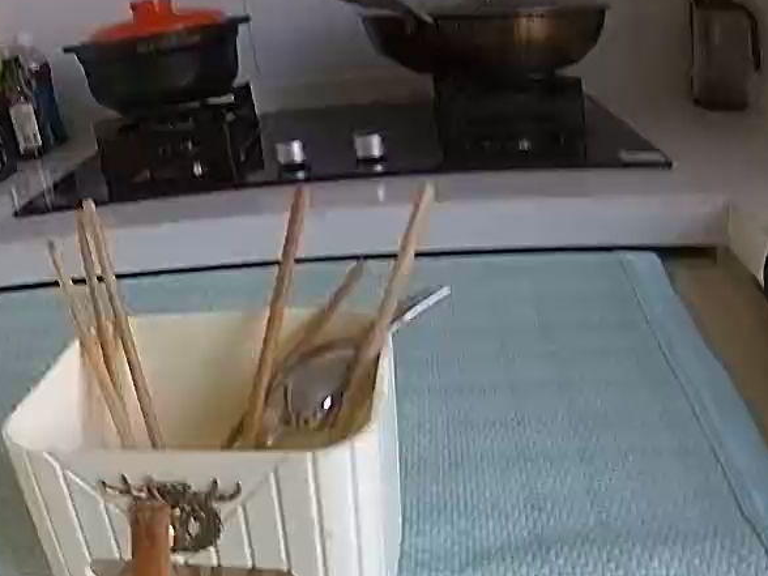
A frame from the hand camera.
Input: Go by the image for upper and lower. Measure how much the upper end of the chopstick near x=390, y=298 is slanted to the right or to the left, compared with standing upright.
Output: To the right by 28 degrees
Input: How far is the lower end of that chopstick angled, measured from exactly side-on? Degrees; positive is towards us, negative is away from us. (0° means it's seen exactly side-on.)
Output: 3
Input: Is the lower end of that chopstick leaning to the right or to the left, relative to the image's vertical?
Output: To the left
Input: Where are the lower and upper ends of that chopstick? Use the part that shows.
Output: x=346, y=412 and x=431, y=182
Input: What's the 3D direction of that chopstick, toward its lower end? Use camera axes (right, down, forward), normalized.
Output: (-0.36, 0.93, -0.05)
